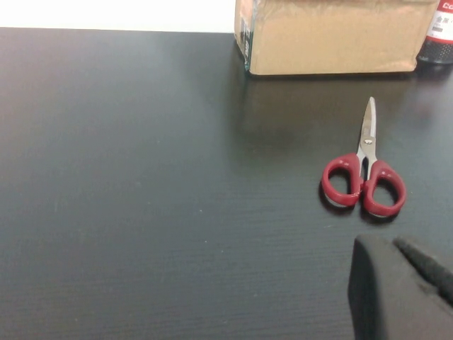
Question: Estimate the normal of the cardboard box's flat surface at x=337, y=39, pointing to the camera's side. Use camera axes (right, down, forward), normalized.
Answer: x=0.17, y=0.69, z=-0.70

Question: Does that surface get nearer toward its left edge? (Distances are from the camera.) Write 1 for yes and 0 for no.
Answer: 1

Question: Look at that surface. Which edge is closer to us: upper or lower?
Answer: Upper.

